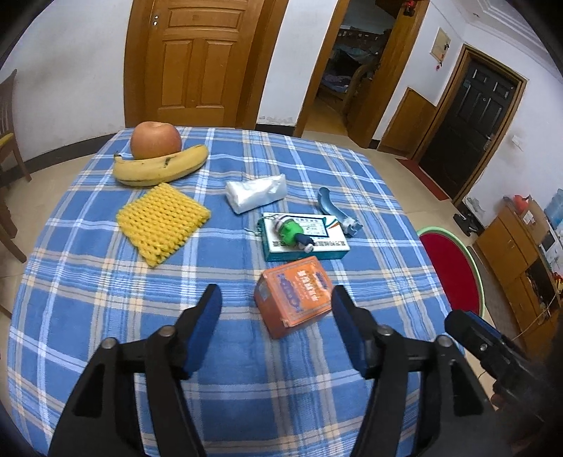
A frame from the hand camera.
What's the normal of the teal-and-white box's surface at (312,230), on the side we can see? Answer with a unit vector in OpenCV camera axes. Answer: [0.26, -0.63, -0.73]
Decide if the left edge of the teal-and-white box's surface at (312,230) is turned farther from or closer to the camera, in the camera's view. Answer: closer to the camera
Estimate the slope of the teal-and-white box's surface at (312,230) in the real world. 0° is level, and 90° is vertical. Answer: 2 deg
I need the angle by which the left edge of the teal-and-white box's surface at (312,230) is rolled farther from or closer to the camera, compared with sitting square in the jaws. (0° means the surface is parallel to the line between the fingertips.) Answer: 13 deg closer to the camera
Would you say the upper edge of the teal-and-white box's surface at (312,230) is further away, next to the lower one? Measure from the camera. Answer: yes
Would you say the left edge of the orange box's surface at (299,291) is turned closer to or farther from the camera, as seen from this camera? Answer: closer to the camera
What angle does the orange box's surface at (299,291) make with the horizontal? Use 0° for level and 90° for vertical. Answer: 3 deg
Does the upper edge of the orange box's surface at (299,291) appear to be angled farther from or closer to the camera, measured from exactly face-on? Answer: farther from the camera
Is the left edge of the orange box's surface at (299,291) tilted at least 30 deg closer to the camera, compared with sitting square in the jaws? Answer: no
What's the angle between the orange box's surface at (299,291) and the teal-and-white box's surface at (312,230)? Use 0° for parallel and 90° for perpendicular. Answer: 1 deg
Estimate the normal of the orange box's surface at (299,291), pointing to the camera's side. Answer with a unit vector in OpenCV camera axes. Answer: [0.26, -0.62, -0.74]
